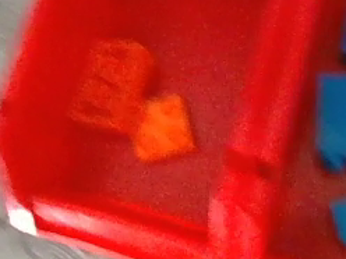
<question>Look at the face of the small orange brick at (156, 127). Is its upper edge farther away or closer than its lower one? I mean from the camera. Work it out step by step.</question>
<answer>Normal (right, down, forward): (-0.20, -0.14, -0.97)
Result: farther away</answer>
